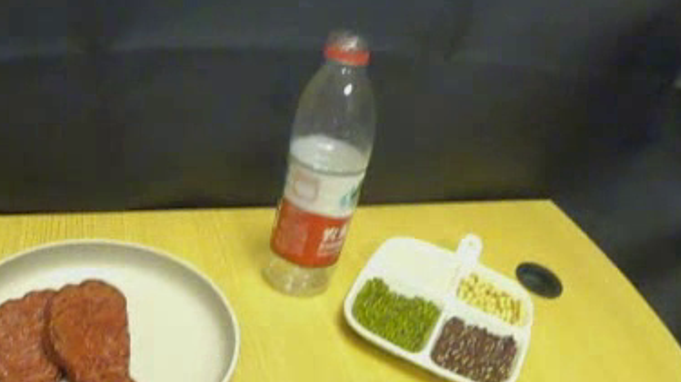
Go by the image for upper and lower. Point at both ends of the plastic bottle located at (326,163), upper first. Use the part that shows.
(346,31) and (292,294)
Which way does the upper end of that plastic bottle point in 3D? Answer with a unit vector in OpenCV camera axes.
(0.22, -0.93, -0.28)
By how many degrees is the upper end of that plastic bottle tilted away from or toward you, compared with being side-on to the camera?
Toward me by 15°
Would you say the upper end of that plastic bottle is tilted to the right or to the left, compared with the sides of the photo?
To the right
